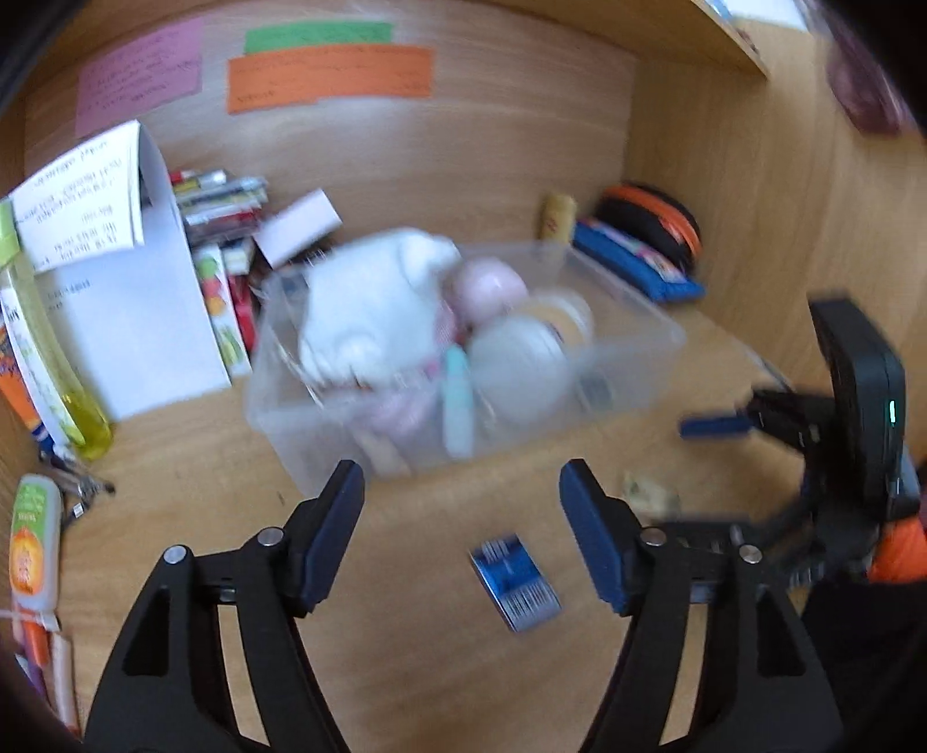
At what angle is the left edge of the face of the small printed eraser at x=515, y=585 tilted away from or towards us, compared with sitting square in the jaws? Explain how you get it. Normal (right, down, forward): (0.06, -0.78, -0.63)
Line between the fingertips: (1.00, 0.01, 0.01)
Result: 2° towards us
